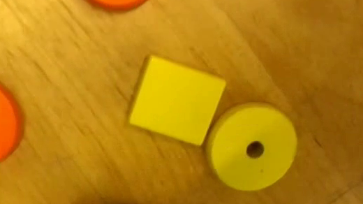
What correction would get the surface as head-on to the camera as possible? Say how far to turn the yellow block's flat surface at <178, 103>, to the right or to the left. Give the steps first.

Normal (right, down, forward): [0.17, 0.14, -0.98]
Result: turn it left by 9°

